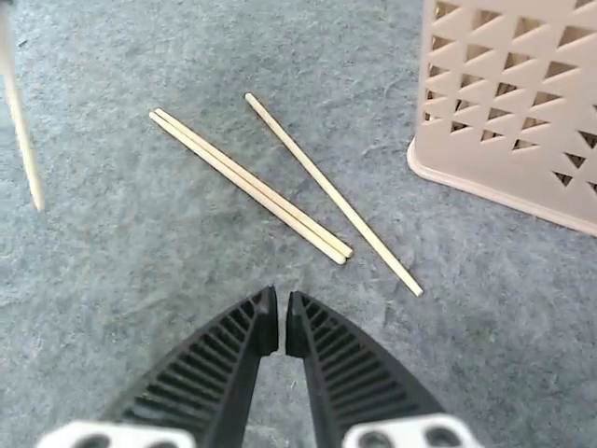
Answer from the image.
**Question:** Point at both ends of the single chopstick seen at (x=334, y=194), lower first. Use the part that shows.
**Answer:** (x=420, y=294) and (x=246, y=93)

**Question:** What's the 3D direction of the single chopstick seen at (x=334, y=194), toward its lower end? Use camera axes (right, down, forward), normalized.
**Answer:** x=0.53, y=0.69, z=-0.48

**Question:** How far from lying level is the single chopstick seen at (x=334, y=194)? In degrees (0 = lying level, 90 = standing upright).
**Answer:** 1 degree.

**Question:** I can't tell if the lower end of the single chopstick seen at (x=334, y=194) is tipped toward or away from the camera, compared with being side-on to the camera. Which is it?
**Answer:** Toward.

